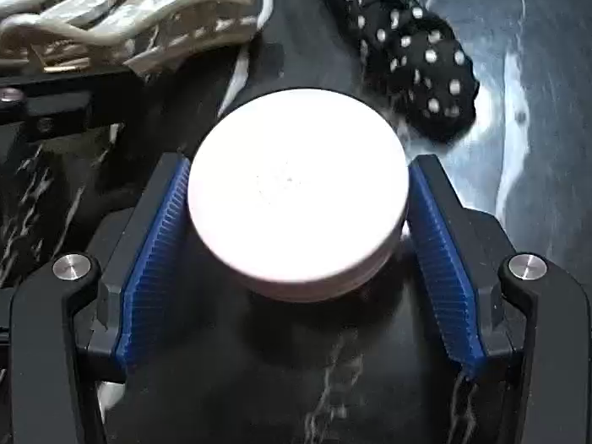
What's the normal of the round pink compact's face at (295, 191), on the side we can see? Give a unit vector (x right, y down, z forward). x=-0.10, y=-0.36, z=-0.93
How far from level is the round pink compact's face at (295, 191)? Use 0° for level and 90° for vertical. 6 degrees
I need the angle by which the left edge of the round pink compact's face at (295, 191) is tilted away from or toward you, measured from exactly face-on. 7 degrees away from me
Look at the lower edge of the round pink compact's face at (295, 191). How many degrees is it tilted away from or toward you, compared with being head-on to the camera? 25 degrees toward me
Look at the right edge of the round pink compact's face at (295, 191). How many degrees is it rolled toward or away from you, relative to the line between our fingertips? 6 degrees toward me
